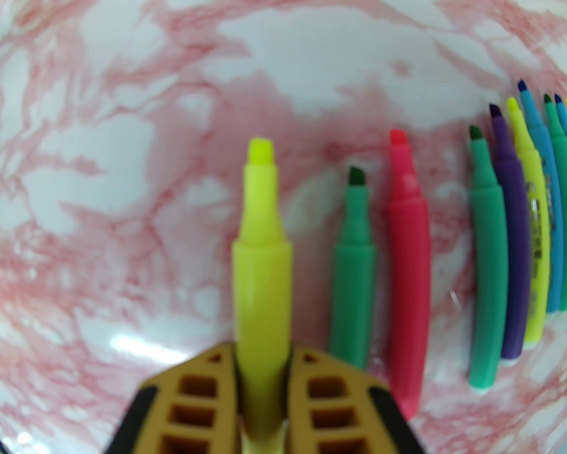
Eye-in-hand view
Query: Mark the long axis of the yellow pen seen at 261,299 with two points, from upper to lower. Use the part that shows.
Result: 260,138 and 263,452
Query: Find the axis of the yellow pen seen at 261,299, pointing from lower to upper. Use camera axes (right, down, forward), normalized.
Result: [0.00, -1.00, -0.08]
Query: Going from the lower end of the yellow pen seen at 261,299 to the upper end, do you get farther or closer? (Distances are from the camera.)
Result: closer
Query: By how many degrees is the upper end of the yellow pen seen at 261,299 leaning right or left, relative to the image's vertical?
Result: 1° left
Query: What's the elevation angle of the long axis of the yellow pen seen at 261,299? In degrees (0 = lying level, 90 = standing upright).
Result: 2°
